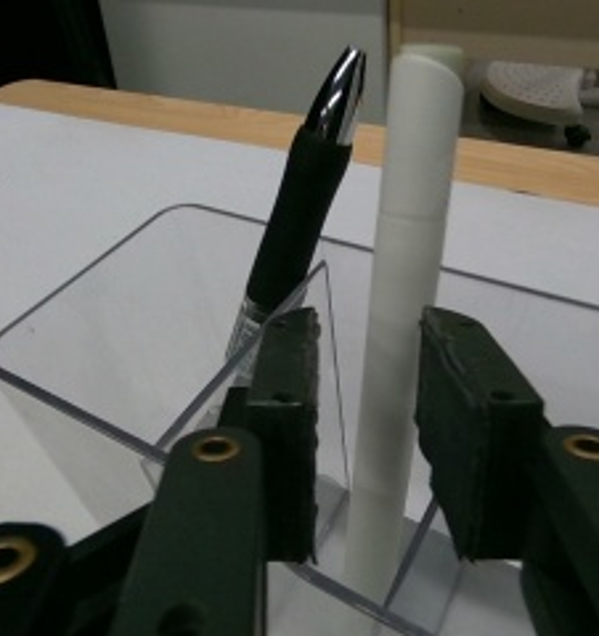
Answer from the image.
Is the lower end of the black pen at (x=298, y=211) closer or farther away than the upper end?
Farther away.
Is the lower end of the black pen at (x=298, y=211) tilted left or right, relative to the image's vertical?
Left.
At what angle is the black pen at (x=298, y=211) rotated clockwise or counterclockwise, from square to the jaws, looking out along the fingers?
22 degrees clockwise.
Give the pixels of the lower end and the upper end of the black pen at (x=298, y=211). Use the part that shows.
(x=239, y=360) and (x=361, y=51)
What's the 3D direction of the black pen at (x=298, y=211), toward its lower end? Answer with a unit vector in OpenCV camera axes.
(-0.36, 0.83, 0.44)
